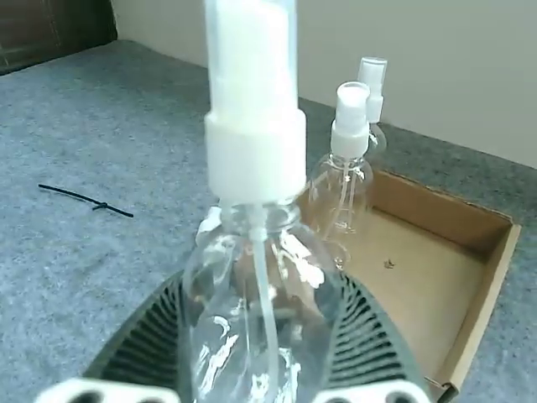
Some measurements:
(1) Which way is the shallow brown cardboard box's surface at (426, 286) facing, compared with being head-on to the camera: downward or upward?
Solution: upward
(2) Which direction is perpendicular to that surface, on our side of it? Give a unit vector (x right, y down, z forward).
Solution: x=-0.01, y=-0.76, z=-0.65
